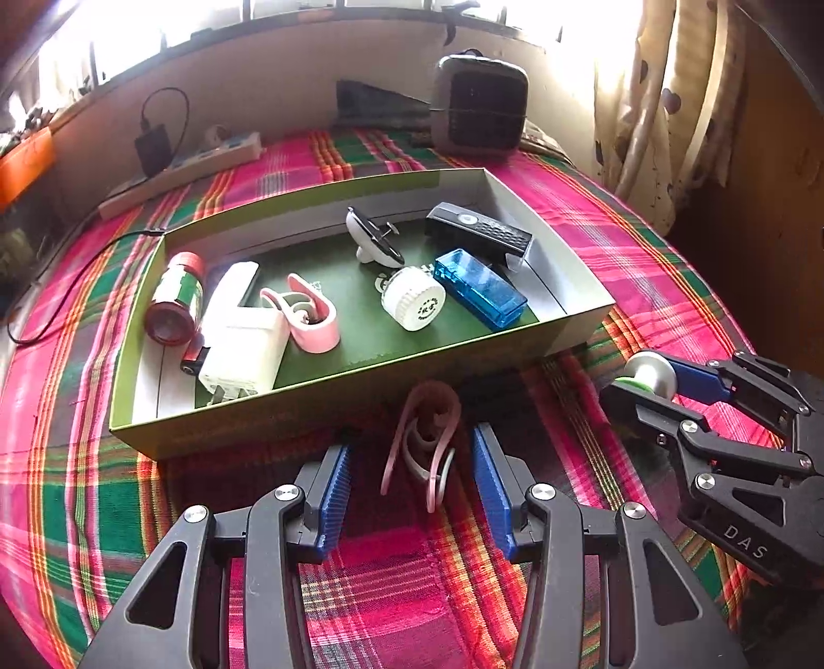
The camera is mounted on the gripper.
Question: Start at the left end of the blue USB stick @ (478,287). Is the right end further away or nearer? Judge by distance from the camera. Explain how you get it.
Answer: Ends: right (515,321); left (440,254)
Axis, left to right (right, down, forward): (0.61, 0.67, -0.42)
Result: nearer

